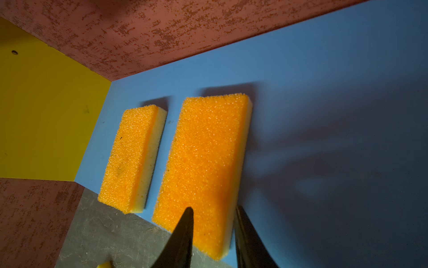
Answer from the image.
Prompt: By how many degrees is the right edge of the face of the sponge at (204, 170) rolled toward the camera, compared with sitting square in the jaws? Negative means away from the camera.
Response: 31

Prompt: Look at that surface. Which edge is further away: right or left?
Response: Left

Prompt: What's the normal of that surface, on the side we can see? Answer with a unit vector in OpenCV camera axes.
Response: (-0.48, -0.30, -0.82)

